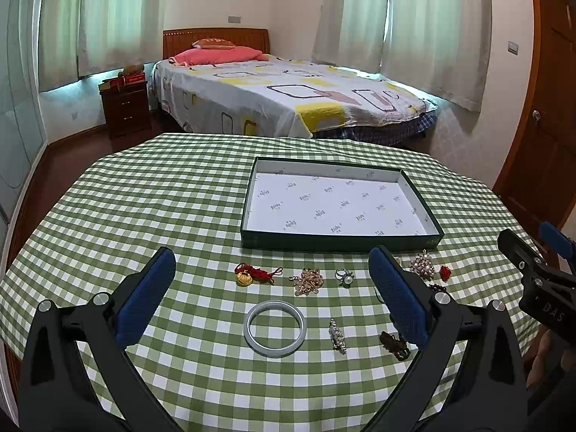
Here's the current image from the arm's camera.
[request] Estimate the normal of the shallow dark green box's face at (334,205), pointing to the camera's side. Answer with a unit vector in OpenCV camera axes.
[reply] (0.09, -0.73, -0.67)
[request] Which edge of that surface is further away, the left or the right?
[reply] The right edge
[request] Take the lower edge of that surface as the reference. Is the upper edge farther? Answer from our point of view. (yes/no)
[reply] Yes
